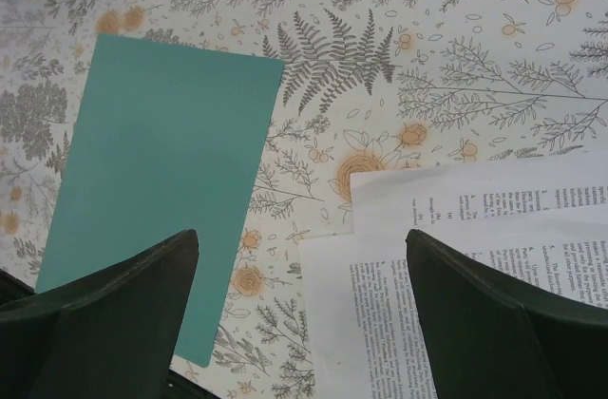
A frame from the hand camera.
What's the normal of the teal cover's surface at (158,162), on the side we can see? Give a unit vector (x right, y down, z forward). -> (-0.37, -0.06, -0.93)
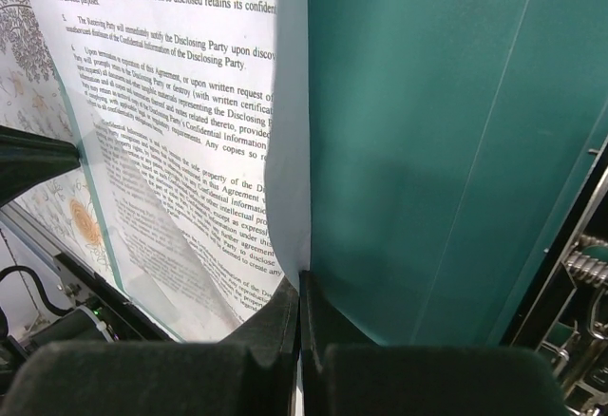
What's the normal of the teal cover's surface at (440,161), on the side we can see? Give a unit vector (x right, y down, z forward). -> (-0.61, 0.36, -0.71)
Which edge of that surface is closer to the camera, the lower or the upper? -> Upper
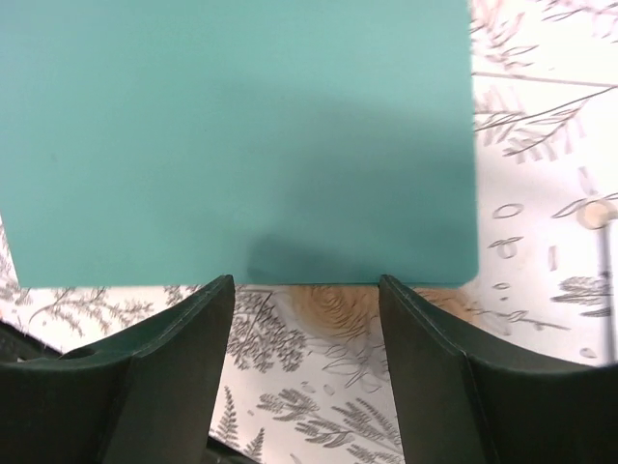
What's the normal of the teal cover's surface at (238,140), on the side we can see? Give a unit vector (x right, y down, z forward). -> (-0.37, 0.22, -0.90)
